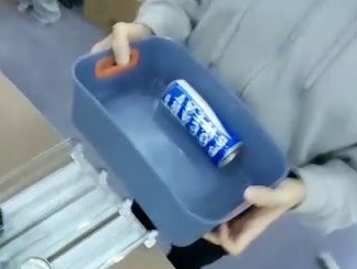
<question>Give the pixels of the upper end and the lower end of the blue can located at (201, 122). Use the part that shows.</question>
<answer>(168, 85) and (233, 159)</answer>
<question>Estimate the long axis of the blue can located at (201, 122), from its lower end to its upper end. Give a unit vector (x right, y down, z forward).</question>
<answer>(-0.63, -0.73, 0.26)</answer>
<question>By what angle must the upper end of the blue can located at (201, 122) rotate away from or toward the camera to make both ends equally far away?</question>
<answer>turn it 15° toward the camera</answer>
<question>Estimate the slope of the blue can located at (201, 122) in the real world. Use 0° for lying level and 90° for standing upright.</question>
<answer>2°</answer>
